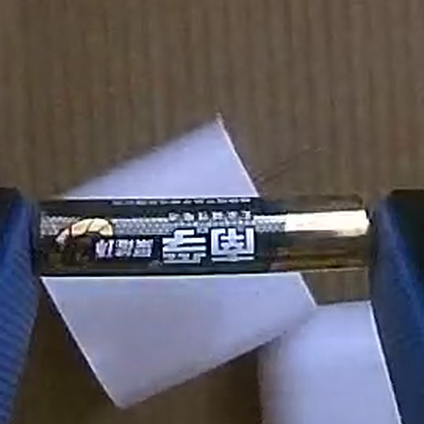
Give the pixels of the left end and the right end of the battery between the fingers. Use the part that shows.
(33, 238) and (371, 235)
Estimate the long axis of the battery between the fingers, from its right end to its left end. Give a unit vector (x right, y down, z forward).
x=-1.00, y=0.01, z=0.00
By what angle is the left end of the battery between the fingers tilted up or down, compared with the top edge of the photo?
0 degrees
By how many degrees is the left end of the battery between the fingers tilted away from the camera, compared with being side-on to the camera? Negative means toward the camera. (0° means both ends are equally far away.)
1
